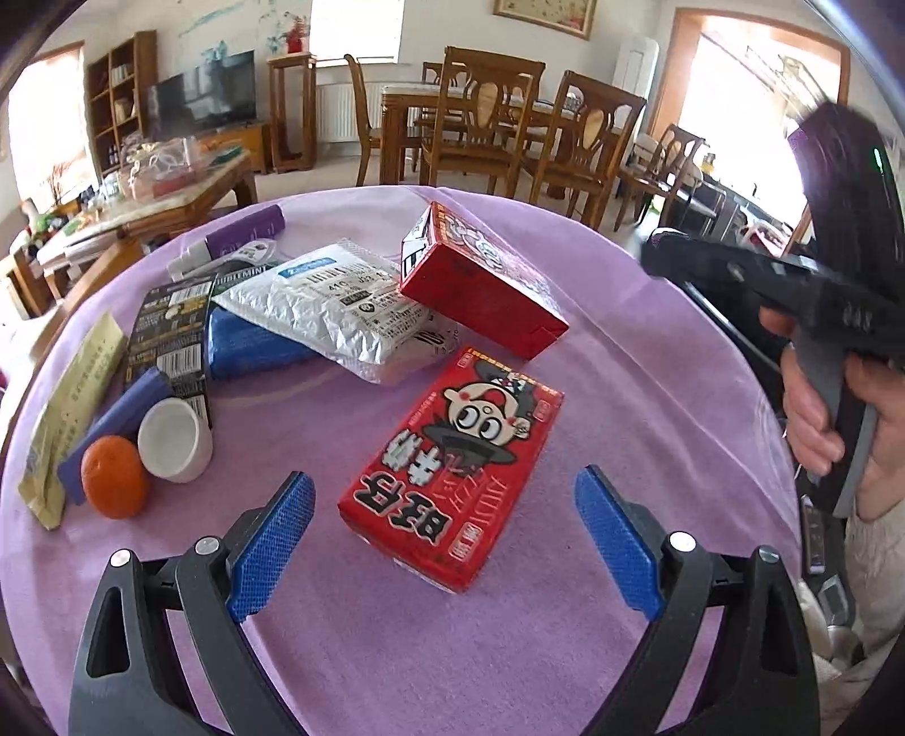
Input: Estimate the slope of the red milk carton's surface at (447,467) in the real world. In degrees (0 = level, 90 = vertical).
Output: 4°
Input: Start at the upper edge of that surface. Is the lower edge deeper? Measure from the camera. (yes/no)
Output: no
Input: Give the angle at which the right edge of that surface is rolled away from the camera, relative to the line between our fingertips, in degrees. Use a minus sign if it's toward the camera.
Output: 5
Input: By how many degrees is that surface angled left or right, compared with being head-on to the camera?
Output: right by 6°
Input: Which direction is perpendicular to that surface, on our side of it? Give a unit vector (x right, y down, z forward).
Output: [0.11, -0.61, -0.78]
